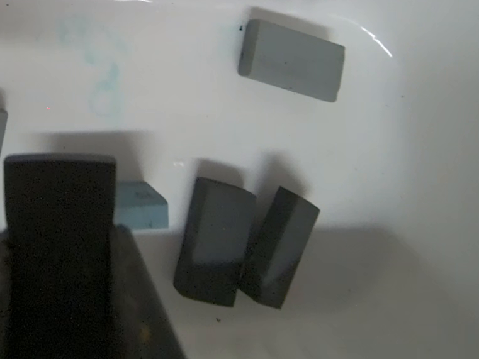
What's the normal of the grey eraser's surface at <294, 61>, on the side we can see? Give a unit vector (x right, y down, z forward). [0.56, 0.29, -0.78]
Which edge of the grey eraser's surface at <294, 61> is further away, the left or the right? Right.
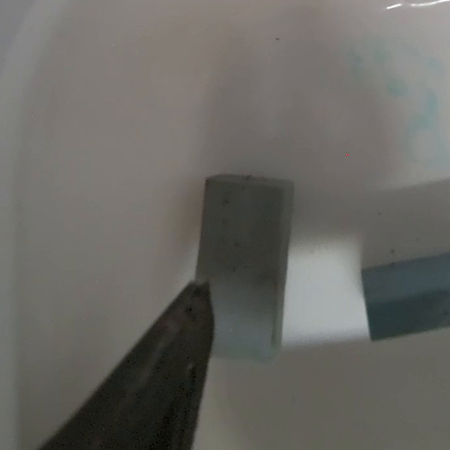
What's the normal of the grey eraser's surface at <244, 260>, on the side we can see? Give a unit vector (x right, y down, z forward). [-0.22, 0.17, -0.96]
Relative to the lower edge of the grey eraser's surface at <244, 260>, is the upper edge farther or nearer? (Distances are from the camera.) Nearer.
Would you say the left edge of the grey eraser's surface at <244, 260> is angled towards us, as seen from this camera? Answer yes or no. No.
